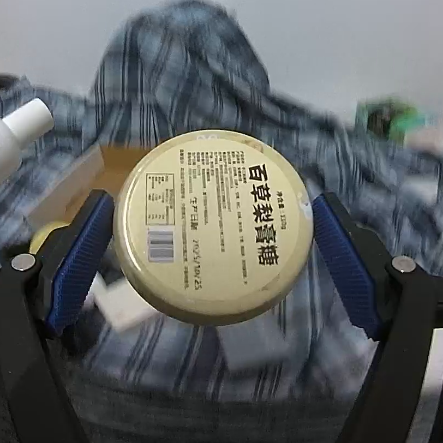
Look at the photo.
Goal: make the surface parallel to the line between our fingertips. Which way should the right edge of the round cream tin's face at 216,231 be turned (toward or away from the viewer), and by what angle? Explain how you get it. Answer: Normal (right, down, forward): (0.04, -0.24, -0.97)
Line between the fingertips: (1.00, 0.00, 0.04)
Result: 0°
